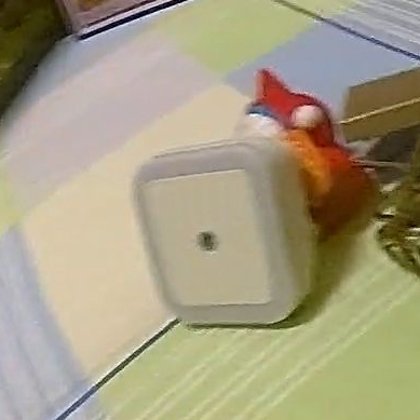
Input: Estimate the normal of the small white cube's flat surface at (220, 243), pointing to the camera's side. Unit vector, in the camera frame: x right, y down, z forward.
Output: [-0.56, 0.30, -0.77]
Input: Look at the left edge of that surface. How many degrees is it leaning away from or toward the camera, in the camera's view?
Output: 35 degrees away from the camera.
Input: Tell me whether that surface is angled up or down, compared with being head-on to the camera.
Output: Down.
